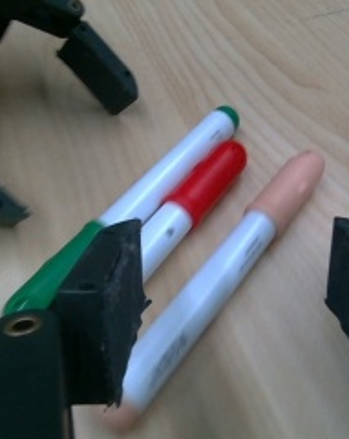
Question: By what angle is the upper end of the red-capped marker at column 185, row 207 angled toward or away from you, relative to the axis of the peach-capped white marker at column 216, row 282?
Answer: away from me by 2°

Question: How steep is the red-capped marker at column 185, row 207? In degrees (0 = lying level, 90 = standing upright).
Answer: 0°

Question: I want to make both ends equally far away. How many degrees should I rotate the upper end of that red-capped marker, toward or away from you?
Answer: turn it toward me by 31°

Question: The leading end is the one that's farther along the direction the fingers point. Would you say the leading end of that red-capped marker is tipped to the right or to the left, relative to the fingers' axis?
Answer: to the right

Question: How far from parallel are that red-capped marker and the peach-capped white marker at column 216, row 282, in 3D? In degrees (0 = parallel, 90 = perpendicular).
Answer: 3°

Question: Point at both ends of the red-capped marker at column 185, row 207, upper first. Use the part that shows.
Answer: column 239, row 144 and column 131, row 270

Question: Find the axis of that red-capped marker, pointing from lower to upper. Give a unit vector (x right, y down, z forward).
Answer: x=0.58, y=-0.67, z=0.46

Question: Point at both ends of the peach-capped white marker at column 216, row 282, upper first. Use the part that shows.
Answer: column 316, row 152 and column 106, row 423

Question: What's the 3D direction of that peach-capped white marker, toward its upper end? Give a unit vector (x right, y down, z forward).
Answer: x=0.61, y=-0.66, z=0.44

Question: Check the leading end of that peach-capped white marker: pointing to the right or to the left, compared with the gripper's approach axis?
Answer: to the right

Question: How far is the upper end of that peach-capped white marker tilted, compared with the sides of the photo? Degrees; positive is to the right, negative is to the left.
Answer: 38

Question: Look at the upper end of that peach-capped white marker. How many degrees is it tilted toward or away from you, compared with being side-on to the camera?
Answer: away from me by 27°

